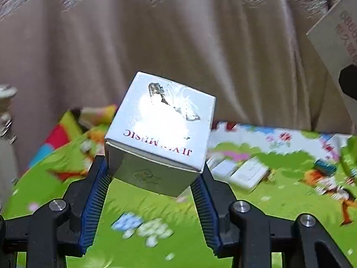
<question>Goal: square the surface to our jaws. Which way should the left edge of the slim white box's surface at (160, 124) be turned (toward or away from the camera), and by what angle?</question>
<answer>turn it 5 degrees away from the camera</answer>
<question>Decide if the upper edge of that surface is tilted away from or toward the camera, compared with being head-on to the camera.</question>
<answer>away</answer>
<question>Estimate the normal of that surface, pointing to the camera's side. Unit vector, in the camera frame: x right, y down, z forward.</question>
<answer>(0.22, -0.47, -0.85)</answer>
